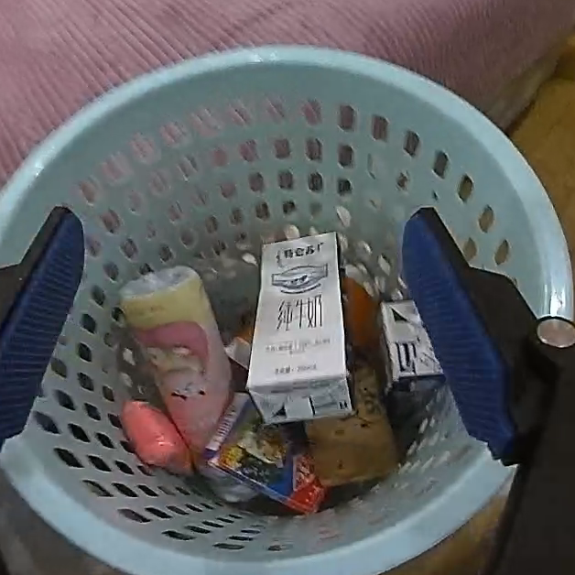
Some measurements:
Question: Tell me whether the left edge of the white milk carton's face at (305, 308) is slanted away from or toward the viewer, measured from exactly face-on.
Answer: Away

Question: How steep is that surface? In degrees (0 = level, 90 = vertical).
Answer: 25 degrees

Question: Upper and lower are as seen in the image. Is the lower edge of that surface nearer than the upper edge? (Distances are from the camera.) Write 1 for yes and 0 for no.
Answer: 1

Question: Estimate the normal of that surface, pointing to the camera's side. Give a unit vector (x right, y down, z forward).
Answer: x=-0.24, y=-0.72, z=-0.65

